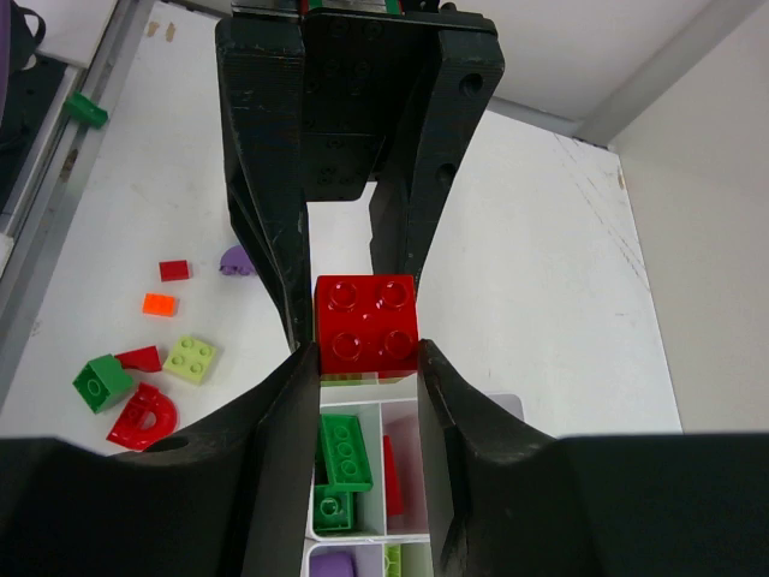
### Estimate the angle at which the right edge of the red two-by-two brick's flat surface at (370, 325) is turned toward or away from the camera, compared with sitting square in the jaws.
Away by 10 degrees.

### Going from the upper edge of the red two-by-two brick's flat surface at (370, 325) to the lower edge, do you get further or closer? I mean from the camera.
Closer.

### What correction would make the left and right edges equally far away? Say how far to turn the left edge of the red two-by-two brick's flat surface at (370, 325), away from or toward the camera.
Turn it away from the camera by 8 degrees.

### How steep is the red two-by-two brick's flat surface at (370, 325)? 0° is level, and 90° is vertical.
12 degrees.

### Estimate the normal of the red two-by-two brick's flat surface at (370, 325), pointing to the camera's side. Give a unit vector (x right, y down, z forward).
[0.16, -0.31, -0.94]

